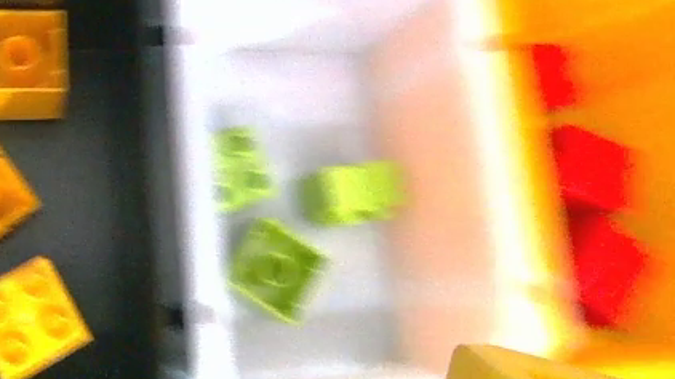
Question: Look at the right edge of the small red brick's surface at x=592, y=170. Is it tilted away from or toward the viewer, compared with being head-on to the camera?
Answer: Away

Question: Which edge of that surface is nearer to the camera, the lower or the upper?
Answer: Lower

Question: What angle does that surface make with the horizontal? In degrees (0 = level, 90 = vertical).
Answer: 1°

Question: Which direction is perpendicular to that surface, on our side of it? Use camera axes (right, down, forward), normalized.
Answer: [0.46, -0.15, -0.87]

